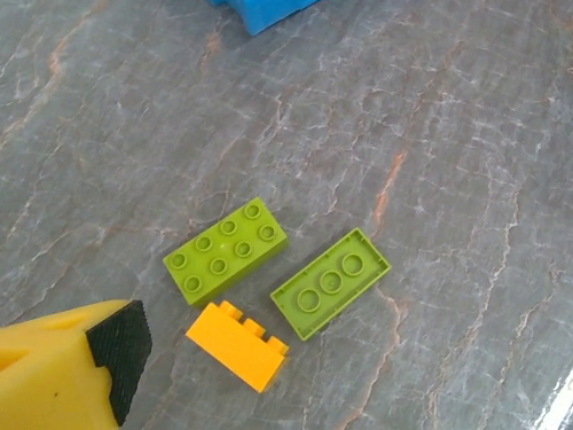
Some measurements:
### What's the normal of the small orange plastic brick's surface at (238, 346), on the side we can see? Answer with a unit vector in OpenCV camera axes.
(-0.12, -0.28, -0.95)

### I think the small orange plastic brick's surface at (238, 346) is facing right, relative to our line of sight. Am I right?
No

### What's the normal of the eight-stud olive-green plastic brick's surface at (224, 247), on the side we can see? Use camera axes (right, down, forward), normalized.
(-0.09, -0.30, -0.95)

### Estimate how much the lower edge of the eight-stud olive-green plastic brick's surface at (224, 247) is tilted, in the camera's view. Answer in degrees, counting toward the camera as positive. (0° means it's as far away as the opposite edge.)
14

